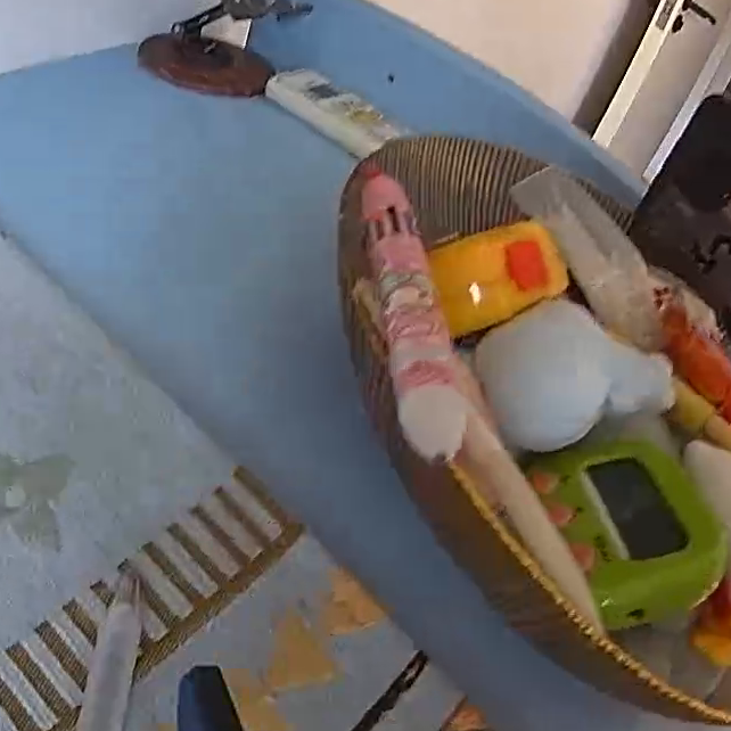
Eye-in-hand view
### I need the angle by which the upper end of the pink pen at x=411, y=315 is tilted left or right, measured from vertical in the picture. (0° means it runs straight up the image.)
11° left.

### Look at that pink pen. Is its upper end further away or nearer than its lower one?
Further away.

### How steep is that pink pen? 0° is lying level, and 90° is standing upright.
4°.

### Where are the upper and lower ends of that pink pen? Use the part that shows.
x=376, y=171 and x=435, y=462

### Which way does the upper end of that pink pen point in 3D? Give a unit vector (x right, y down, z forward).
(-0.08, -0.77, 0.63)

